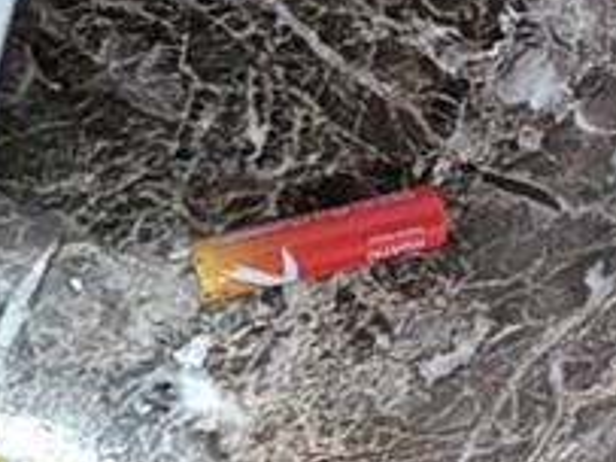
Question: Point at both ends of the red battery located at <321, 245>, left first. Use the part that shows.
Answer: <196, 277> and <446, 212>

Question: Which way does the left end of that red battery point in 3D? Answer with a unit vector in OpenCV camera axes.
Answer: x=-0.95, y=0.24, z=-0.19

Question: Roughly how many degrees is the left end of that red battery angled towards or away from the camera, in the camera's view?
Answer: 12 degrees towards the camera.

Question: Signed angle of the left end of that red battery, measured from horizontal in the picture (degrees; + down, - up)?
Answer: 15

